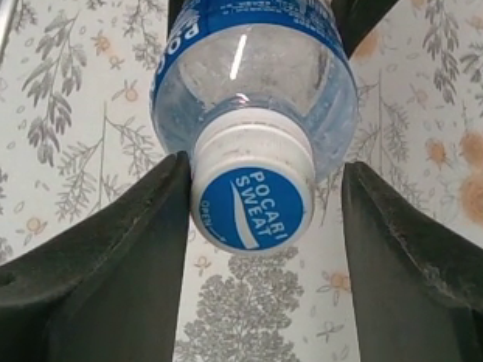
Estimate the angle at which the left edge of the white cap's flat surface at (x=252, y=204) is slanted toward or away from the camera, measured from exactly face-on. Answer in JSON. {"direction": "away", "degrees": 4}
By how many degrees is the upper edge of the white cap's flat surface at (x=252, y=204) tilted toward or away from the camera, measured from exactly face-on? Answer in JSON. {"direction": "toward", "degrees": 36}
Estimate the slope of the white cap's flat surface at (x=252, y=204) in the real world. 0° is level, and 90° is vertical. 48 deg
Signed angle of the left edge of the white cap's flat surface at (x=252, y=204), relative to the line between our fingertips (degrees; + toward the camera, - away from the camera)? -1
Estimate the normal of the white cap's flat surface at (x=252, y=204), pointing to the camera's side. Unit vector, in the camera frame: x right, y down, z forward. [-0.07, 0.55, -0.83]
